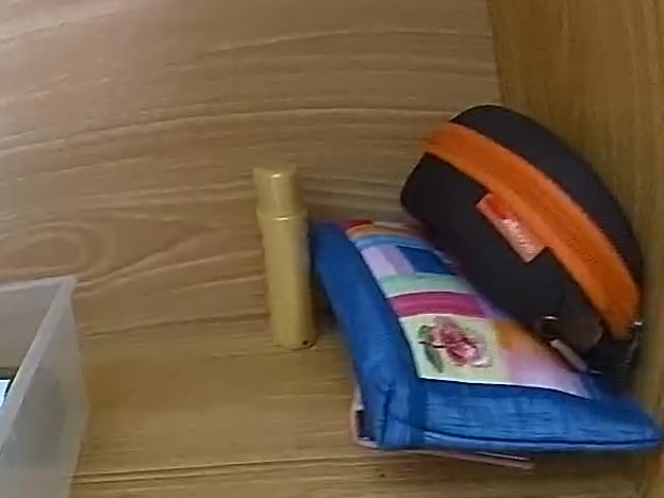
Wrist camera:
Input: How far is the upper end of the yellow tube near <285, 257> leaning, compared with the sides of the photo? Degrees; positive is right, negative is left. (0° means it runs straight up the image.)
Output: -6
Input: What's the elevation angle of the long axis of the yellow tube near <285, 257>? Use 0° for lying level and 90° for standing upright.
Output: 88 deg.
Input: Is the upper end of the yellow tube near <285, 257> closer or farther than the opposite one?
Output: Closer.
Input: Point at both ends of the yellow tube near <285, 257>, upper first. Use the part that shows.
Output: <273, 166> and <293, 349>
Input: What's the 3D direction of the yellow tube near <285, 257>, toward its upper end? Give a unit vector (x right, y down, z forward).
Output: [-0.04, -0.95, -0.32]
